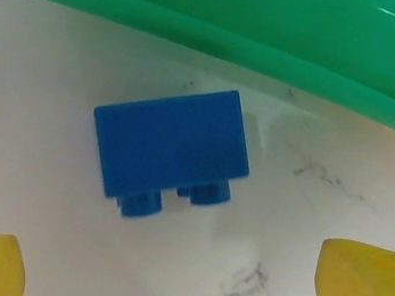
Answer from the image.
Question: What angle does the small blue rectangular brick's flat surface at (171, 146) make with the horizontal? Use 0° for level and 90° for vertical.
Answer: 2°.

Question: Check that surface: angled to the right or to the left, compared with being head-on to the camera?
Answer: Right.

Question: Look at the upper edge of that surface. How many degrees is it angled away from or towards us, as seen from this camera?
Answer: 3° towards.

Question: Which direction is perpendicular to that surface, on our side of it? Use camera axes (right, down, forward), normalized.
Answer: (0.23, 0.05, -0.97)

